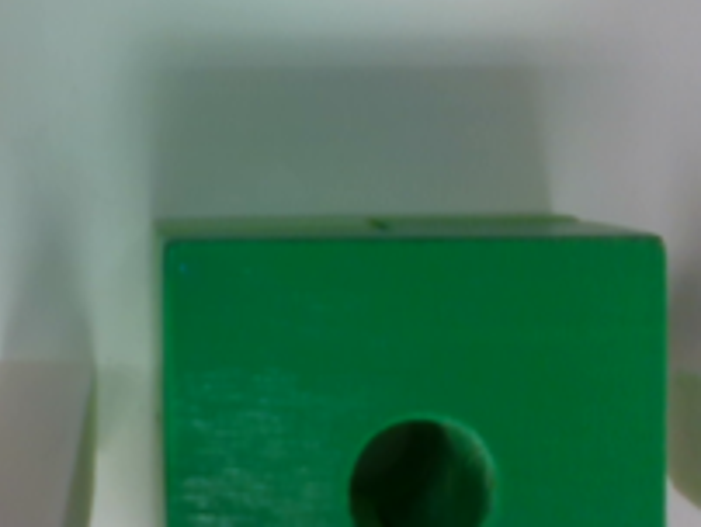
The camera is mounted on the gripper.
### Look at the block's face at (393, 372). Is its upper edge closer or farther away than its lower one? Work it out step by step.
Normal (right, down, forward): x=0.23, y=0.17, z=-0.96
Result: closer

